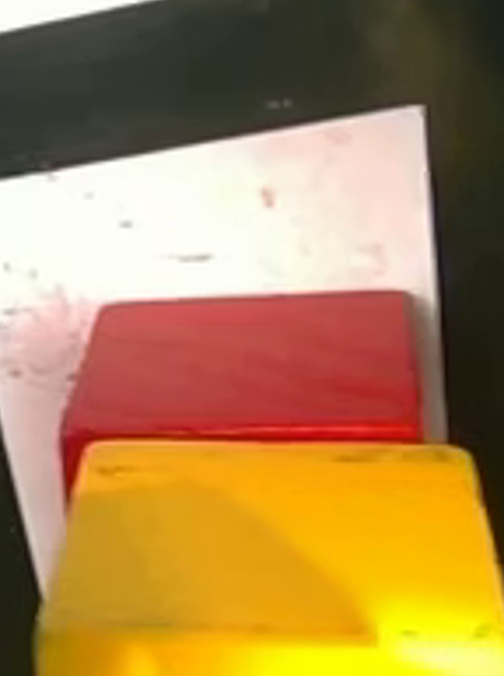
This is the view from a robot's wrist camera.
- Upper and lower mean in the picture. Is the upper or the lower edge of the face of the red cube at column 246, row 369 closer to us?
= Lower.
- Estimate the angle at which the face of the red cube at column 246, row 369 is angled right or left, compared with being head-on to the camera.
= 5° left.
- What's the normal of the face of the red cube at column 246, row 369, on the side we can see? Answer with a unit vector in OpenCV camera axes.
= [-0.04, -0.93, -0.36]
